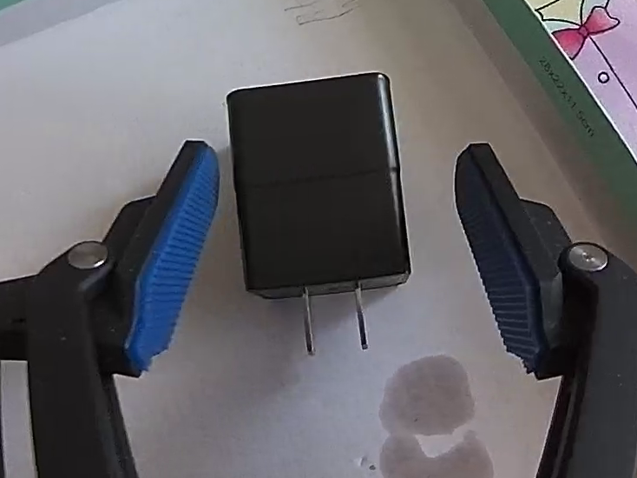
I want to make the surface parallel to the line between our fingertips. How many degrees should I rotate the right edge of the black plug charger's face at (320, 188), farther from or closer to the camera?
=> Turn it farther from the camera by 3 deg.
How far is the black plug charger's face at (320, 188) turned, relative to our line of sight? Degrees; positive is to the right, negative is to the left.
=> -4
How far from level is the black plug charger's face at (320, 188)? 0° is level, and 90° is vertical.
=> 8 deg.
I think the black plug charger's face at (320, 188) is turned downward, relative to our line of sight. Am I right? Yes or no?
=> No.
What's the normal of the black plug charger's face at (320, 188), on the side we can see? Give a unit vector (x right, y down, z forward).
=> (-0.08, -0.12, -0.99)
